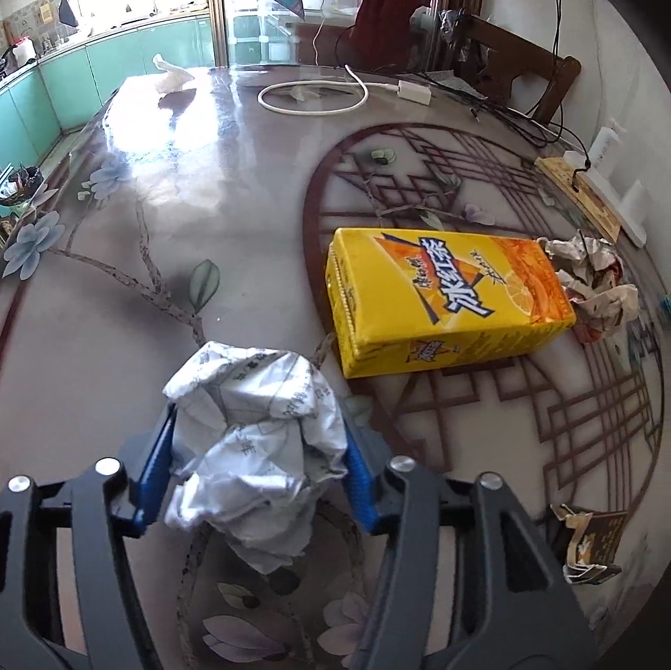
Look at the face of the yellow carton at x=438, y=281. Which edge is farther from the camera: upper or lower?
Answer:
the upper edge
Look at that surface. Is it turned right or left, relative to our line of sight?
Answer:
right
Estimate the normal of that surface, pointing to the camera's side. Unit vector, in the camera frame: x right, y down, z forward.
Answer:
[0.20, -0.45, -0.87]
